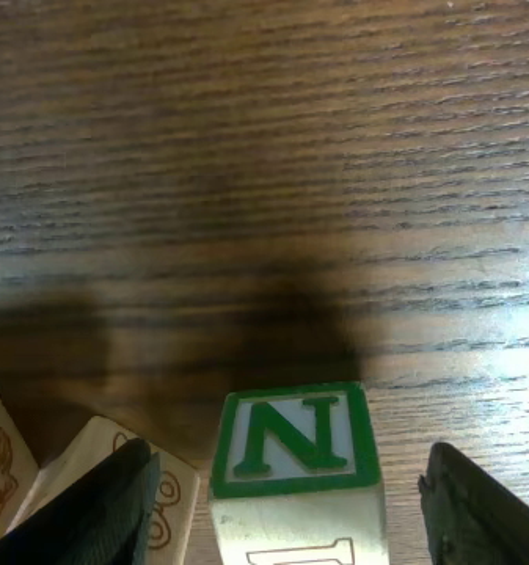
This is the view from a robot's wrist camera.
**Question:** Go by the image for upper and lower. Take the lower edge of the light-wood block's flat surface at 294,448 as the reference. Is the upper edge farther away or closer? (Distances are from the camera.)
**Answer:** Farther away

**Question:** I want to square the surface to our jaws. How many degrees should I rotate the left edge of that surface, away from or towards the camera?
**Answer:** Turn it towards the camera by 7°

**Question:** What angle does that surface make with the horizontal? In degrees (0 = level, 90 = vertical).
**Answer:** 89°

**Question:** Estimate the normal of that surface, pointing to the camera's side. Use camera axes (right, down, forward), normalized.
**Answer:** (-0.13, -0.89, -0.43)

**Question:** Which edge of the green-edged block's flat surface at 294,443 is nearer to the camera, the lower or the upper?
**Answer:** Lower

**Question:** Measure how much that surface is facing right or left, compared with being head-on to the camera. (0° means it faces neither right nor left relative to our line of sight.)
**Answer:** Left by 9°

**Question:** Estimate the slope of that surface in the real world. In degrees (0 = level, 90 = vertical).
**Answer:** 89°

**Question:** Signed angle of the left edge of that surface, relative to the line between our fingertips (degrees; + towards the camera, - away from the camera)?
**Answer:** -7

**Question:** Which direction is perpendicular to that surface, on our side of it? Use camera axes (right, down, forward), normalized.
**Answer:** (-0.13, -0.90, -0.42)

